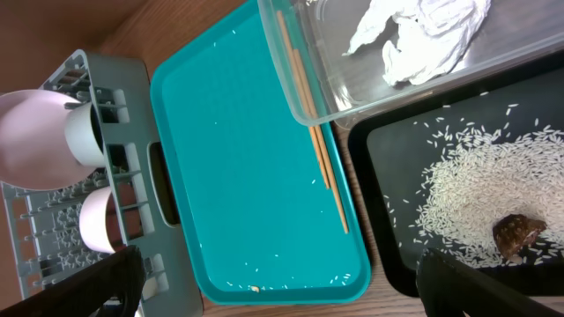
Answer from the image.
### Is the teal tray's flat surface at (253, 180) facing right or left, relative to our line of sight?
Left.

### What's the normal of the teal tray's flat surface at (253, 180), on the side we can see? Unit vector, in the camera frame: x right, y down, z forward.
[-0.51, 0.08, -0.86]

